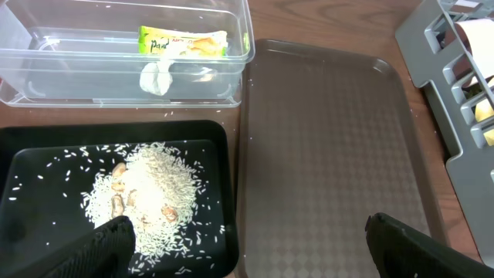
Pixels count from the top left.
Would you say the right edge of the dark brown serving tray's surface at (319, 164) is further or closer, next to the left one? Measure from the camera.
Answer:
Further.
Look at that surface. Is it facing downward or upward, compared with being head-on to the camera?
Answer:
Up.
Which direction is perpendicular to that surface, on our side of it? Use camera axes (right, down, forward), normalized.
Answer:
x=0.18, y=-0.43, z=-0.89
